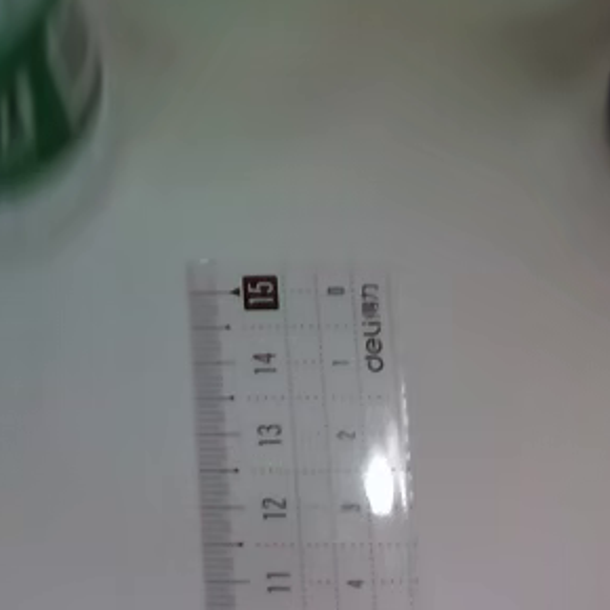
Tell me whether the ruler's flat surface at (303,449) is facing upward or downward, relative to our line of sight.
Up.
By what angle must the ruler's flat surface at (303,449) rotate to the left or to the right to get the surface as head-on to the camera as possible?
Turn it right by 2°.
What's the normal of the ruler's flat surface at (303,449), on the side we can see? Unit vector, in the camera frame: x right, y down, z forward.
[-0.04, -0.33, -0.94]
